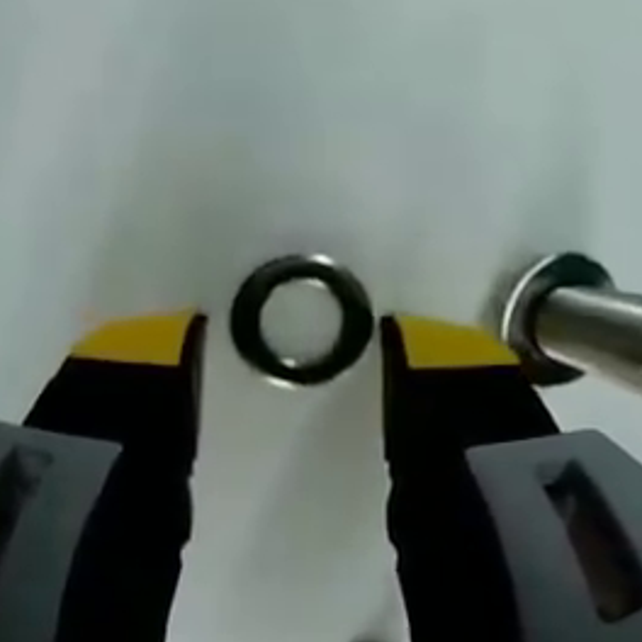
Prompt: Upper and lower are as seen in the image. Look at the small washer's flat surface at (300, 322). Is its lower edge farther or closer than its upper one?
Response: Farther.

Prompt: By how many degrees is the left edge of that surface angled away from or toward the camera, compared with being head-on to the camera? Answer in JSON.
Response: {"direction": "toward", "degrees": 1}

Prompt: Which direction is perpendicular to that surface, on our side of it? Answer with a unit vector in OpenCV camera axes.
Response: x=0.06, y=0.19, z=-0.98

